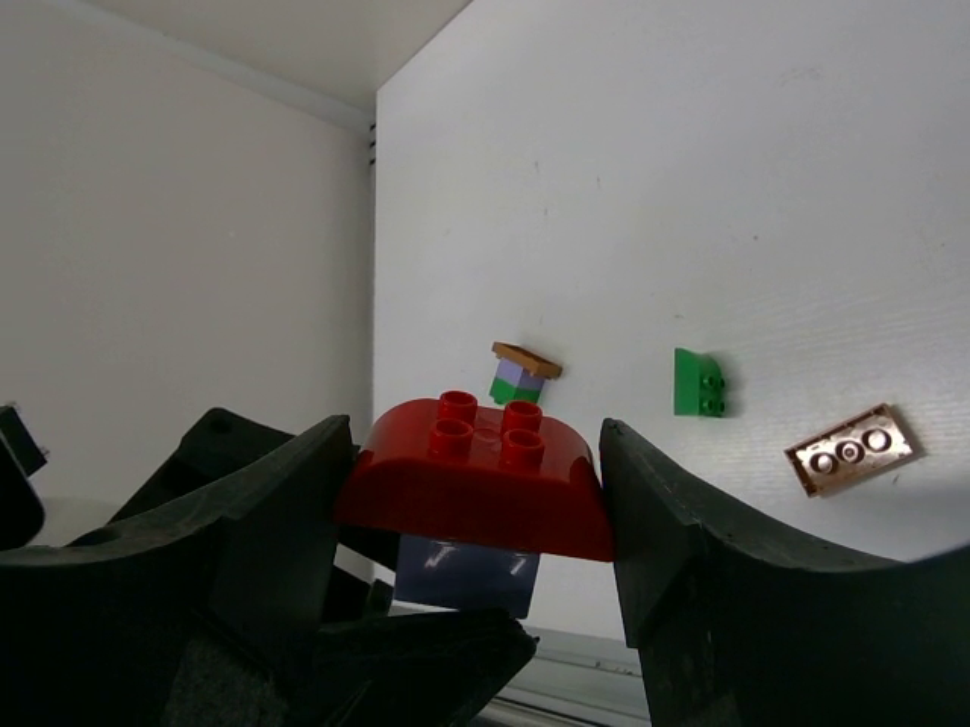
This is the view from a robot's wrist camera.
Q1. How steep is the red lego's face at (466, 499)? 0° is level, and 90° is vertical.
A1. 50°

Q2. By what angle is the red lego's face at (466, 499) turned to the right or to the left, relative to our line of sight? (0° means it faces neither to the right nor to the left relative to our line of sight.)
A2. to the left by 5°

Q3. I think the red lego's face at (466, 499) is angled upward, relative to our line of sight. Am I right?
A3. no

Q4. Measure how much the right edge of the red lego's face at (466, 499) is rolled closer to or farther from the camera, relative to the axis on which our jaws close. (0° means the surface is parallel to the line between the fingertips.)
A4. closer to the camera by 1°

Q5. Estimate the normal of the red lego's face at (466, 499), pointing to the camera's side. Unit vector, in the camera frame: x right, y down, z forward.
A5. x=-0.05, y=0.22, z=-0.97

